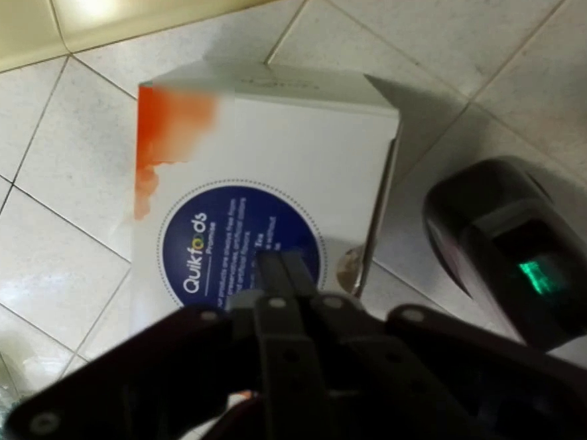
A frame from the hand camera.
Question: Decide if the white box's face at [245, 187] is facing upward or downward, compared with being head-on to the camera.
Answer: down

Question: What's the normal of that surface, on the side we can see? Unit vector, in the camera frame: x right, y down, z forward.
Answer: [-0.06, 0.36, -0.93]

